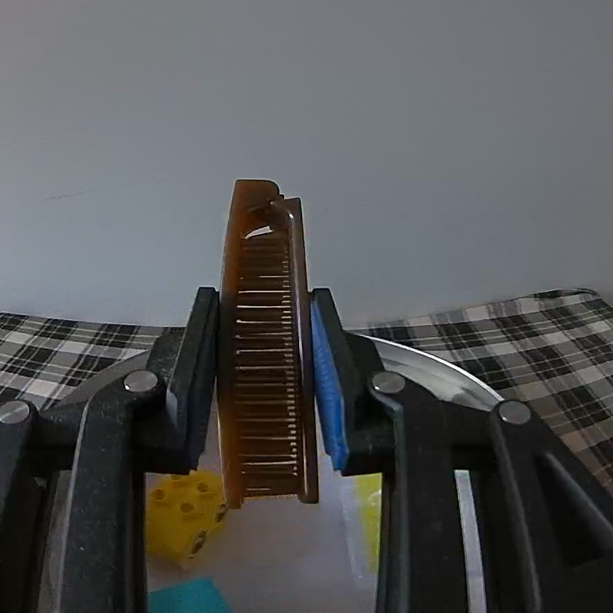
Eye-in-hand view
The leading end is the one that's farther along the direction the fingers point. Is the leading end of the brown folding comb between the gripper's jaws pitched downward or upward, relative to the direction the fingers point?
Upward
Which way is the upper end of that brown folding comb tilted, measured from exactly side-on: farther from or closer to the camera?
Farther from the camera
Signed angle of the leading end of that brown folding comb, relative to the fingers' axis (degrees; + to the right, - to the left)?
2
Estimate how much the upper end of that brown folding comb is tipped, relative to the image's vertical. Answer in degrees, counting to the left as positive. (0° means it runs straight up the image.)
-1
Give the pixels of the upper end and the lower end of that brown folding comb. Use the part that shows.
(267, 179) and (260, 509)
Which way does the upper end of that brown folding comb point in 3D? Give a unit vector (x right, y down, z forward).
x=-0.04, y=-0.90, z=0.43
